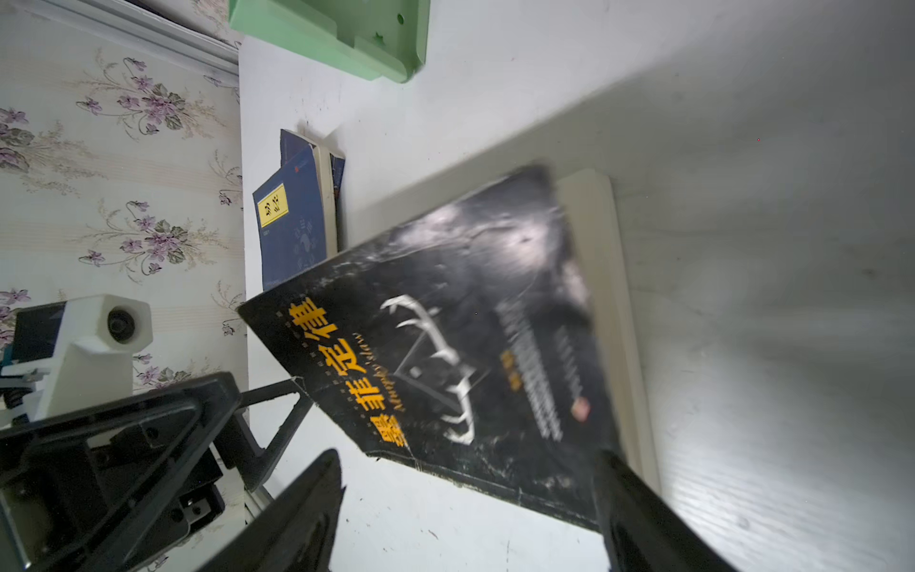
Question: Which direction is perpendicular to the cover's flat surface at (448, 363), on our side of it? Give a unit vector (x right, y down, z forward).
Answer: (-0.47, 0.45, -0.76)

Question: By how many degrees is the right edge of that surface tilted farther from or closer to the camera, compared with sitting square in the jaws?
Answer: Closer to the camera by 28 deg.

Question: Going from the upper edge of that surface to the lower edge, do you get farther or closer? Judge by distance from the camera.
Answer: Farther.

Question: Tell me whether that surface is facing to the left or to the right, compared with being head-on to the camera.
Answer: To the left.

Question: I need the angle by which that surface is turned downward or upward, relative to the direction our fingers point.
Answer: Downward by 3 deg.

